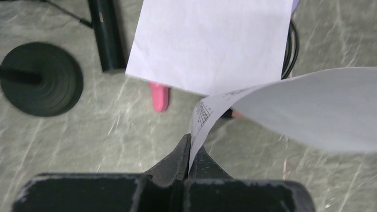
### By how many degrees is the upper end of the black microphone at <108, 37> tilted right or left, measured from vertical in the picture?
Left by 11 degrees

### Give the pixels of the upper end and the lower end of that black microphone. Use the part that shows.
<101, 0> and <114, 70>

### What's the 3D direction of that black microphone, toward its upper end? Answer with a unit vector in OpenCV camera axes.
(-0.17, -0.98, -0.02)

